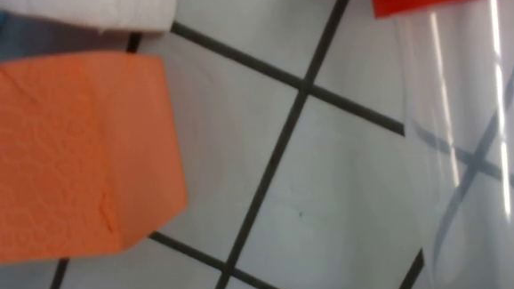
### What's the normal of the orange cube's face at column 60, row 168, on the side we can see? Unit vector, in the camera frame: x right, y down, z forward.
[-0.18, -0.03, -0.98]

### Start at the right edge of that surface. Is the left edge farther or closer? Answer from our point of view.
farther

